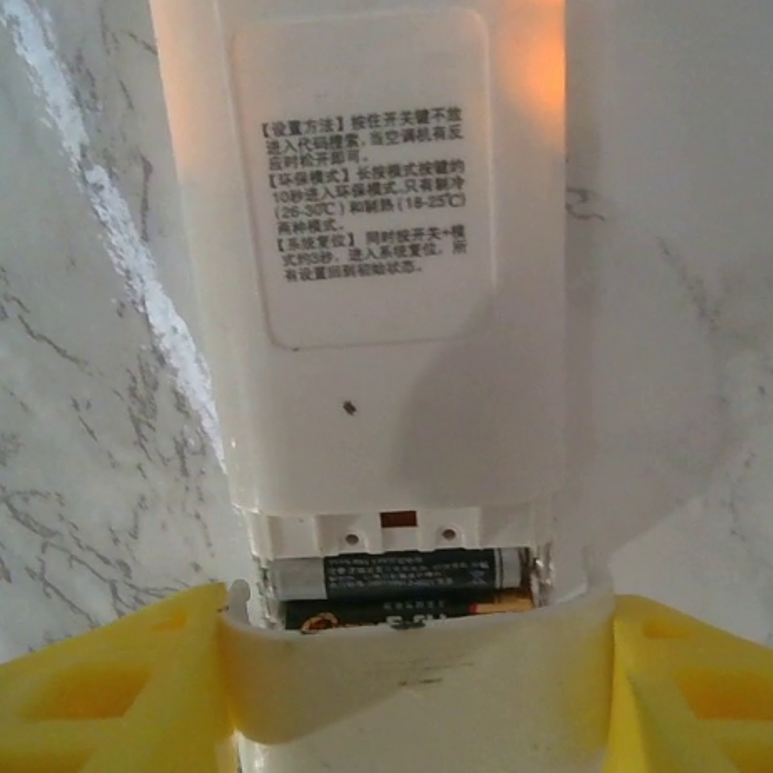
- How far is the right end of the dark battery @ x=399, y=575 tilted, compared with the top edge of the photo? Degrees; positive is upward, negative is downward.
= 2
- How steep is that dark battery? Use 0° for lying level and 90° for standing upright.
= 0°.
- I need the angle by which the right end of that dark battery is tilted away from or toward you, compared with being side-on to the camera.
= Toward by 3°.
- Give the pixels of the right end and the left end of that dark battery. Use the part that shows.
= x=529, y=569 and x=267, y=580
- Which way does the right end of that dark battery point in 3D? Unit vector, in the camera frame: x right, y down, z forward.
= [1.00, -0.05, -0.06]
